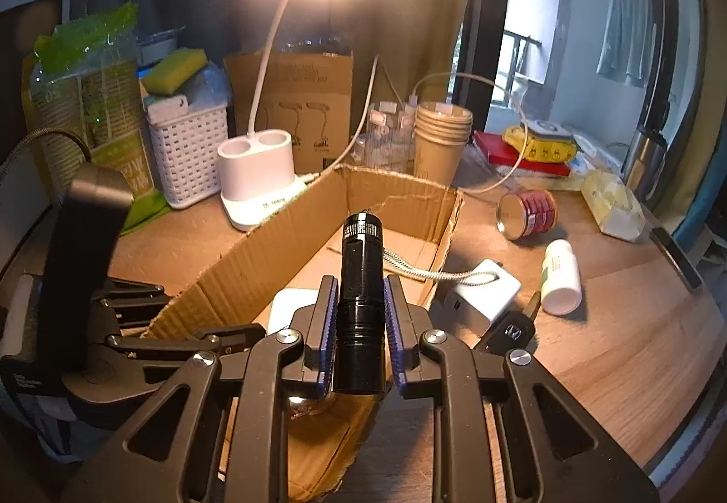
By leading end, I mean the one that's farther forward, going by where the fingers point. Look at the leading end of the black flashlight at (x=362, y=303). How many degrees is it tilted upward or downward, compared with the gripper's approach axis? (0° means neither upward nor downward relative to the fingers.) Upward by 34 deg
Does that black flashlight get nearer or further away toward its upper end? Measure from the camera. Further away
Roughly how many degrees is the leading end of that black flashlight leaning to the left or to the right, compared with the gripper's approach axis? To the right by 3 deg
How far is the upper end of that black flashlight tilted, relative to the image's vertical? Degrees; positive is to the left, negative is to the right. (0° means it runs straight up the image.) -3
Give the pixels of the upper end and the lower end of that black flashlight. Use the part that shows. (x=366, y=211) and (x=357, y=394)
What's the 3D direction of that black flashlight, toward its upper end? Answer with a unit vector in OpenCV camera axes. (0.04, -0.84, 0.54)
